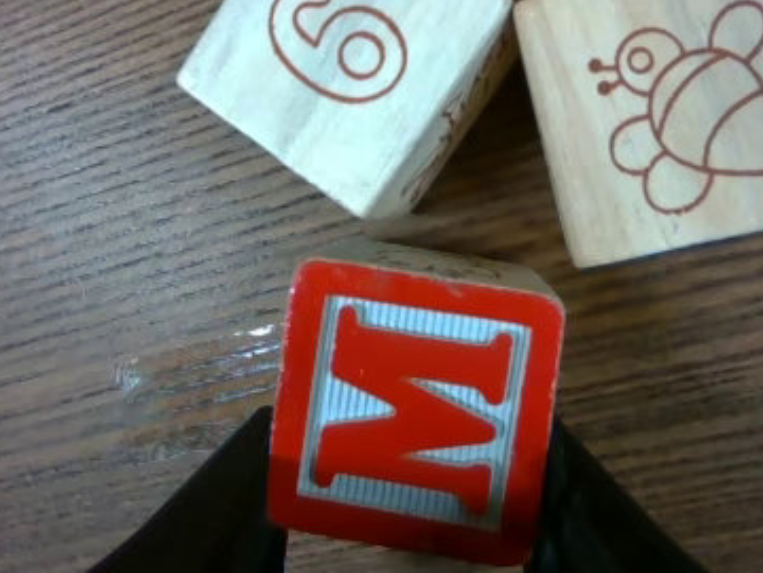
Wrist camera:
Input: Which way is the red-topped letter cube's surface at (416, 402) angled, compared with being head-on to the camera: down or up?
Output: down
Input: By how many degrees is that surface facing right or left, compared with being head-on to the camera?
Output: 4° left
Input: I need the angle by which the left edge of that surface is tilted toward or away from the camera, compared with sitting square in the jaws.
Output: 5° away
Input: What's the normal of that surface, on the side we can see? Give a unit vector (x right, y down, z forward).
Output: [-0.12, 0.13, -0.98]
